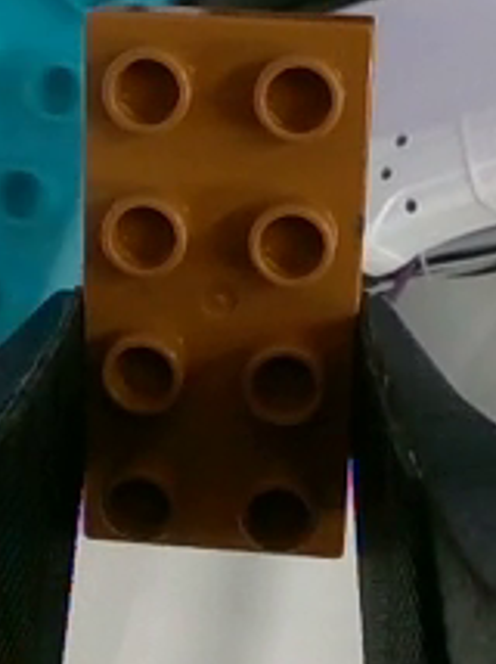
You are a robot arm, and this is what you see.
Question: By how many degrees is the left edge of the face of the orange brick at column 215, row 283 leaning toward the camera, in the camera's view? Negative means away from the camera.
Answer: -6

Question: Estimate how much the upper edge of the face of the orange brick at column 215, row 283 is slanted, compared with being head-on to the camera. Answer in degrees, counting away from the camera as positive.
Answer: -17

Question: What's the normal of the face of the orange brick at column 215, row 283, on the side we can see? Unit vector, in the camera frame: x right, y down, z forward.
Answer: x=-0.08, y=0.32, z=-0.94

